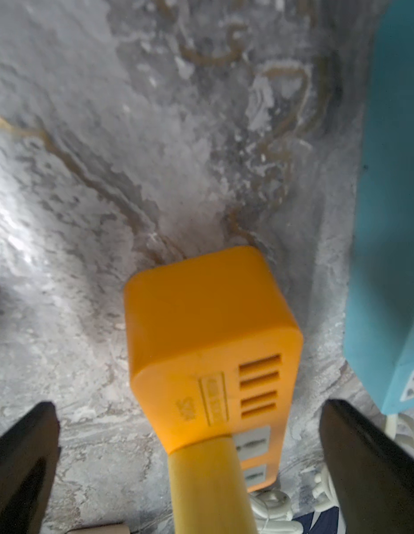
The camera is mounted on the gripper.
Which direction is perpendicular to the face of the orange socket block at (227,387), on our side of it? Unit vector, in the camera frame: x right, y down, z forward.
x=0.23, y=0.64, z=-0.74
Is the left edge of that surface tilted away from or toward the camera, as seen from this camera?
Toward
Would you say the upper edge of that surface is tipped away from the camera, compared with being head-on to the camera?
No
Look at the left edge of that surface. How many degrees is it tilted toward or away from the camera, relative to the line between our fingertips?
11 degrees toward
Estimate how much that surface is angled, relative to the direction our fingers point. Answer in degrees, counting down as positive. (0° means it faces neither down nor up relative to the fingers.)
11
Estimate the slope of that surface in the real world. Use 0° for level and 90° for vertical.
2 degrees
